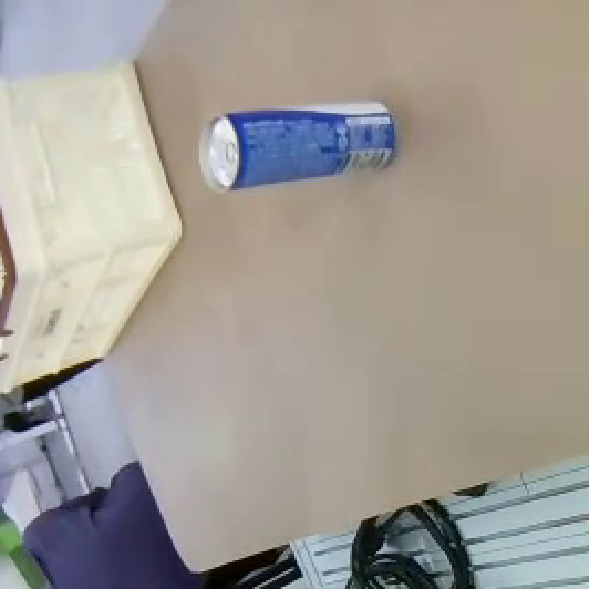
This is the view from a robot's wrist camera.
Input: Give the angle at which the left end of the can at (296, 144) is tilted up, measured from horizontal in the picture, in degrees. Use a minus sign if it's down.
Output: -8
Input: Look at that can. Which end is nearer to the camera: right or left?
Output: Left.
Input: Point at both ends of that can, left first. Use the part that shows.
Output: (200, 161) and (394, 132)
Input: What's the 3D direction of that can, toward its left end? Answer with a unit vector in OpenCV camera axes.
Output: (-0.86, 0.22, -0.46)
